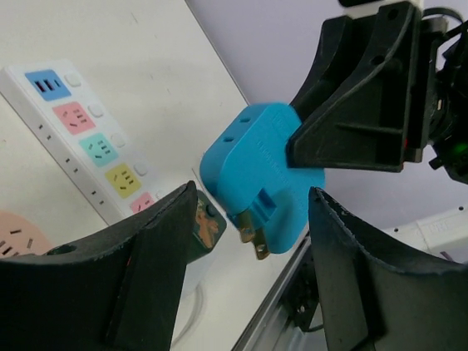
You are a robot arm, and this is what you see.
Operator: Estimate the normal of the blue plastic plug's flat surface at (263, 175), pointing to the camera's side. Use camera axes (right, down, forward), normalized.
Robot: (0.60, 0.10, -0.80)
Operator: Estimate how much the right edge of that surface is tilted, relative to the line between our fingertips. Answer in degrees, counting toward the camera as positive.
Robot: -42
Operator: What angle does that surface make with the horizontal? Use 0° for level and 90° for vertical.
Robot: 36 deg
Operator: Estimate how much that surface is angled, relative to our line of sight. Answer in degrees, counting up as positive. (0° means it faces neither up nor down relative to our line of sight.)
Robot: -7
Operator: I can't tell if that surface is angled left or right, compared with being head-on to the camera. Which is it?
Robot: Right
